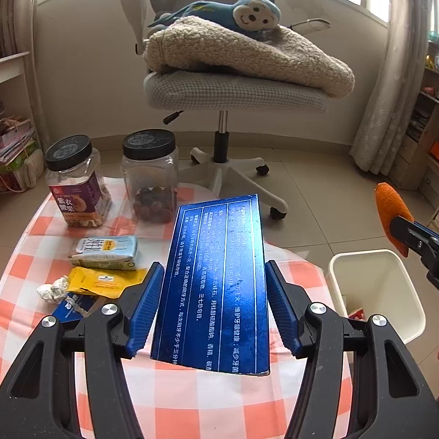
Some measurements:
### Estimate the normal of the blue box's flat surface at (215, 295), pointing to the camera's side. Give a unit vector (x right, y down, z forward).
[-0.28, -0.67, -0.68]

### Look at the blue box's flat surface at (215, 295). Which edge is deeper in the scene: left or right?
Left

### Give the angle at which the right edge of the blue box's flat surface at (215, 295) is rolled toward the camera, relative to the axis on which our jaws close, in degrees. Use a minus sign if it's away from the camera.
18

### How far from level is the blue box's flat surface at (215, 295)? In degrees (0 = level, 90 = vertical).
20°

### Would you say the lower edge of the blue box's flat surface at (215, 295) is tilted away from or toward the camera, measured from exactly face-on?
Toward

